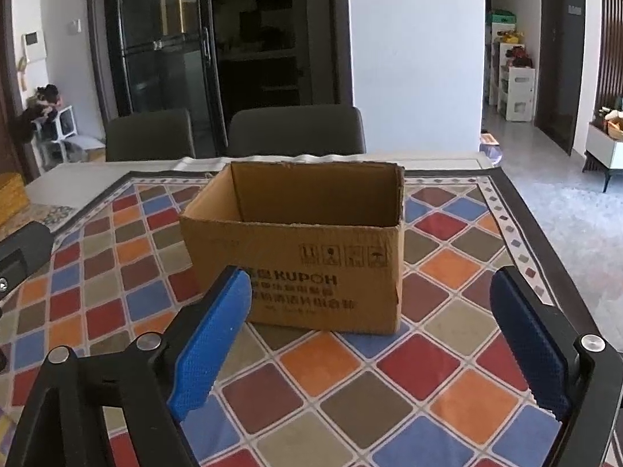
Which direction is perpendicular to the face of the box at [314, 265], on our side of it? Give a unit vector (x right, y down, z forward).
(-0.23, 0.58, -0.78)

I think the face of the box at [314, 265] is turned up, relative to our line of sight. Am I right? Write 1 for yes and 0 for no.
0

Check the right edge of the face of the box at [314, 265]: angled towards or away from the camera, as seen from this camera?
towards

